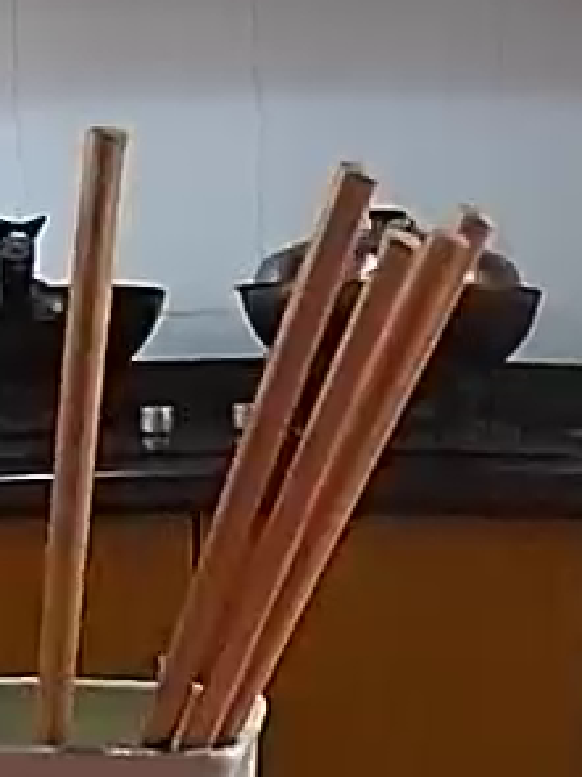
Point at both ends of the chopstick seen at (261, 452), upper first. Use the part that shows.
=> (365, 167) and (160, 741)
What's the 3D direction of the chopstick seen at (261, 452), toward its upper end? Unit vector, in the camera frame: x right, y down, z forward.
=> [0.31, -0.86, -0.40]
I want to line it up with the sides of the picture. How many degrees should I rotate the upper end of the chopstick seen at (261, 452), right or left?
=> Turn it 20° left.
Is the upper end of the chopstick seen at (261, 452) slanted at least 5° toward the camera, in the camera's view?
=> Yes.
